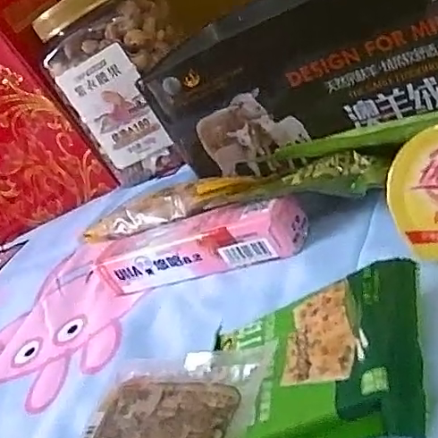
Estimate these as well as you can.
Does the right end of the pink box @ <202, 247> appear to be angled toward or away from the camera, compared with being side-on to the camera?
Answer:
Toward.
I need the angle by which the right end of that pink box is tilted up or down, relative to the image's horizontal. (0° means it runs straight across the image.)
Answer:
15 deg up.
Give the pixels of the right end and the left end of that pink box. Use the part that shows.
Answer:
<306, 219> and <98, 276>
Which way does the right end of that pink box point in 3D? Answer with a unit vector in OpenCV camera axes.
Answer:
[0.76, -0.23, -0.61]
